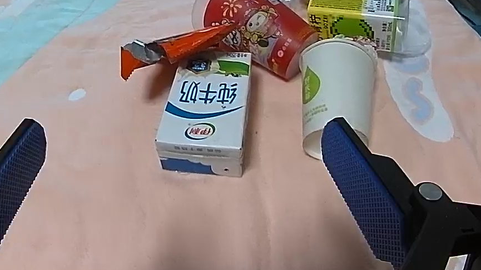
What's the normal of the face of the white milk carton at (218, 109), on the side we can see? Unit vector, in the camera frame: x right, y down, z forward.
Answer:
[-0.02, -0.61, -0.80]
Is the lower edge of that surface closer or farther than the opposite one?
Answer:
Closer
